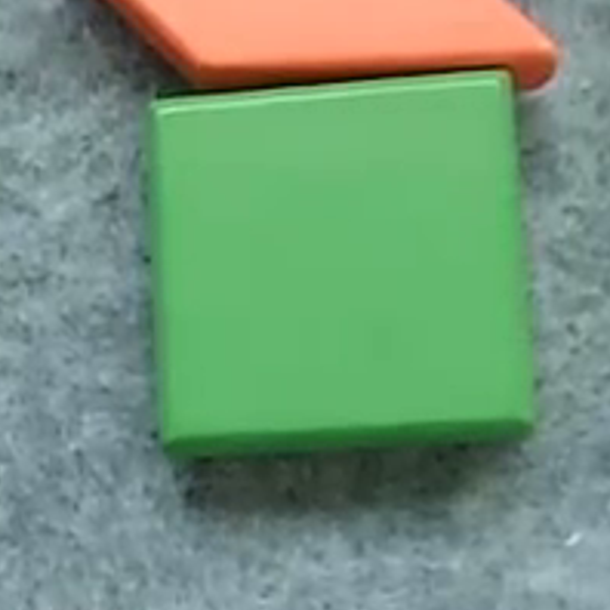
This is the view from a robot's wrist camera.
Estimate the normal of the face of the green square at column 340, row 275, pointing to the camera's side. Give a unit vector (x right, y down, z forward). [-0.05, -0.23, -0.97]
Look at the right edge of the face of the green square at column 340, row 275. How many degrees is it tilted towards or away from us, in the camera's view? 2 degrees towards
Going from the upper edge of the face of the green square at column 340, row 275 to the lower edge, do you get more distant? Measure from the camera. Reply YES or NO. NO
